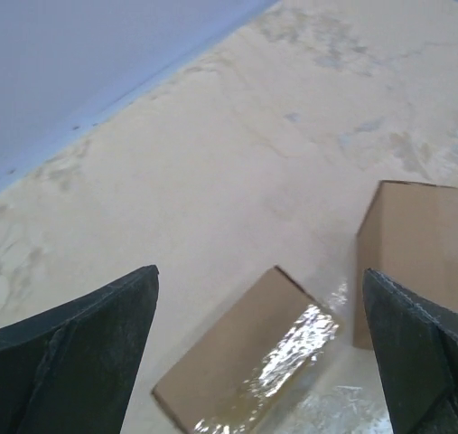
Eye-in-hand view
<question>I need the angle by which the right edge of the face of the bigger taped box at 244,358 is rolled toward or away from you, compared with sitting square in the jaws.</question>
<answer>3° toward</answer>
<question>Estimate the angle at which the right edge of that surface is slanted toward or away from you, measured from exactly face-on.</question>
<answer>8° toward</answer>
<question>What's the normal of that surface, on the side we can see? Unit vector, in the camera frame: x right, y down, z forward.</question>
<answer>(-0.17, -0.45, -0.88)</answer>
